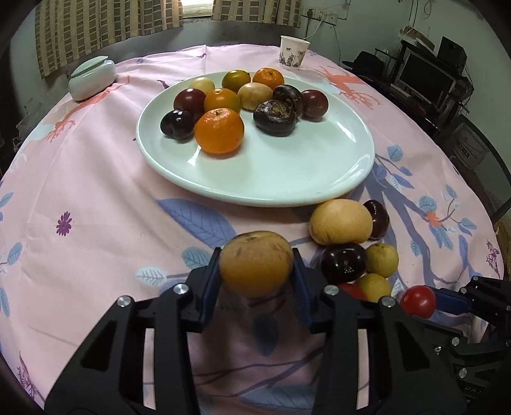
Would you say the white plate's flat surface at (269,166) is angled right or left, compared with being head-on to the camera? Right
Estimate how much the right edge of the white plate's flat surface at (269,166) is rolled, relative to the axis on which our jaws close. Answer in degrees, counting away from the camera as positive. 4
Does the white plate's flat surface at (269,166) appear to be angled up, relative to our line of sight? Yes
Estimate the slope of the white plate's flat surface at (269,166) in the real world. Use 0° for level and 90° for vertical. 2°
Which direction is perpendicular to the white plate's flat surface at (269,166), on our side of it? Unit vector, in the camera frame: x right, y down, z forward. [0.09, -0.57, -0.82]
